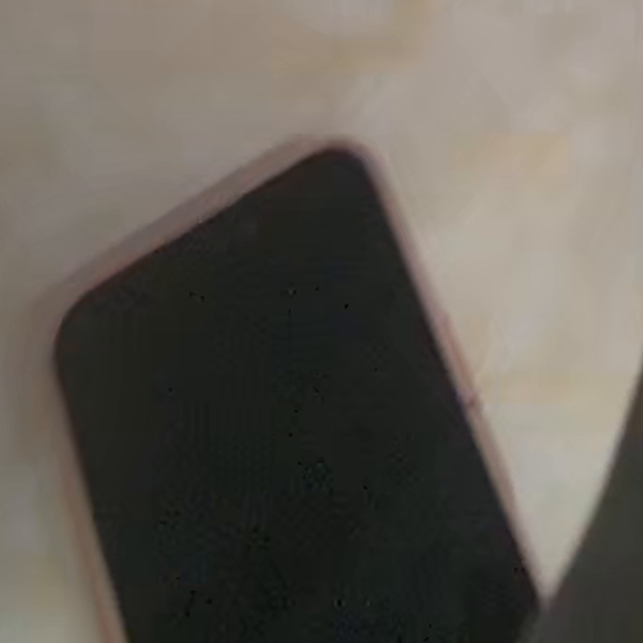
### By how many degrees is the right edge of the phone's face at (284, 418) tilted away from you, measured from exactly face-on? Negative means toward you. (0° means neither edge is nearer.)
-7

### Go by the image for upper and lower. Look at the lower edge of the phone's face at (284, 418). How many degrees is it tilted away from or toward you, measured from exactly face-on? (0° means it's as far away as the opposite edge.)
5 deg toward

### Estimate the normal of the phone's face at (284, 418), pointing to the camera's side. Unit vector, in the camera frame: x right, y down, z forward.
(-0.10, -0.13, -0.99)

